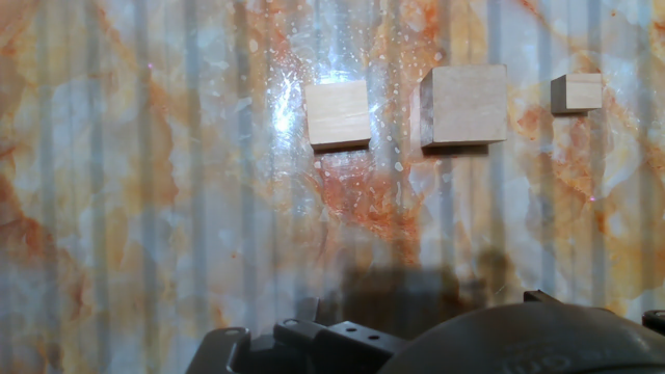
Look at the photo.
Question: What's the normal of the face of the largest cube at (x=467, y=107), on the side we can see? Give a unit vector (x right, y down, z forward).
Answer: [-0.05, 0.03, -1.00]

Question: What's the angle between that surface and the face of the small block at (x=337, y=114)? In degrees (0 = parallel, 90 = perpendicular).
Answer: 2°

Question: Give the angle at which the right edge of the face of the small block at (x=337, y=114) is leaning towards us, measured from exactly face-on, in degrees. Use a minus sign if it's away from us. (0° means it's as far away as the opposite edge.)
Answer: 2

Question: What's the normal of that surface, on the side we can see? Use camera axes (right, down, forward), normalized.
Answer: [-0.04, 0.00, -1.00]

